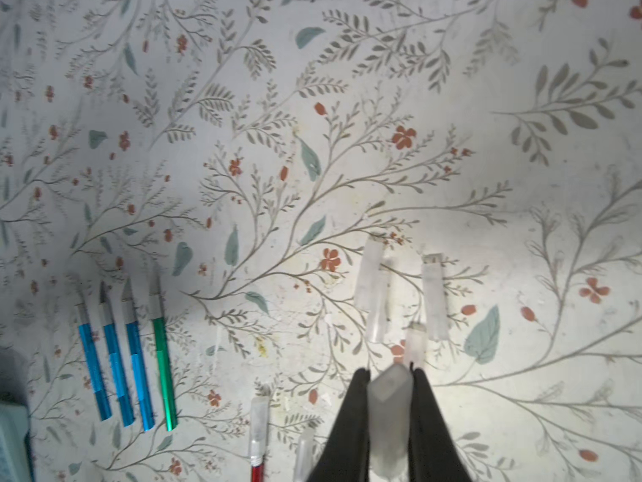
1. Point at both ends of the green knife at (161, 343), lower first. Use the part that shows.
(172, 430) and (151, 264)
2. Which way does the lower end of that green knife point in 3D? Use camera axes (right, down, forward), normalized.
x=0.16, y=0.99, z=-0.01
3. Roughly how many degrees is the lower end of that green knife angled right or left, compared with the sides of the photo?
Right by 7°.
